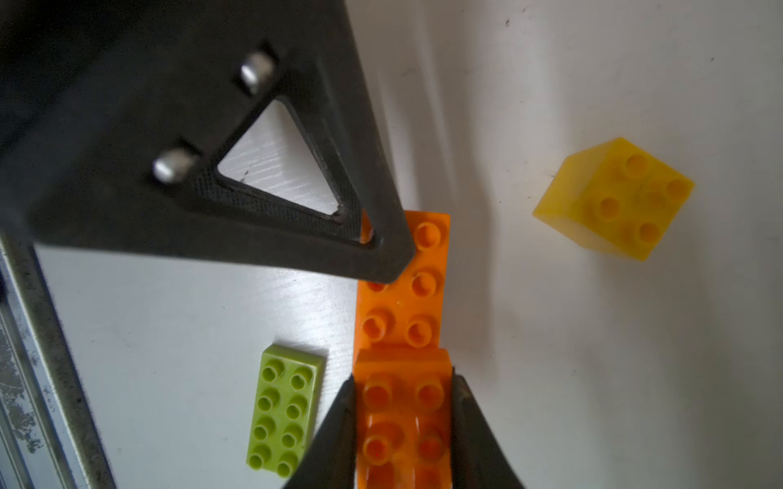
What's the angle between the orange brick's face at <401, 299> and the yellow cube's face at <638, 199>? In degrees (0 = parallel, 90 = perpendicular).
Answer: 13°
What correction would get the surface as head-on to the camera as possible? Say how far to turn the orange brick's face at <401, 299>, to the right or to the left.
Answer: turn it 5° left
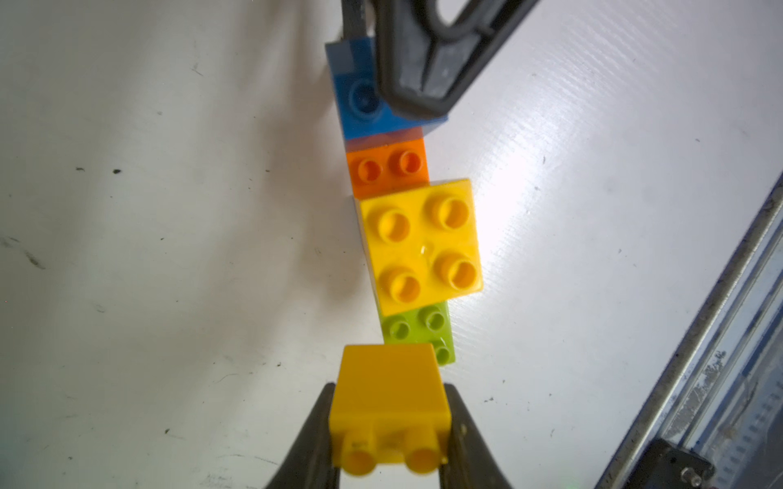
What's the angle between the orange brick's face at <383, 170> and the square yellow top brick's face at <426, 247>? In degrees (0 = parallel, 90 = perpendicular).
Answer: 6°
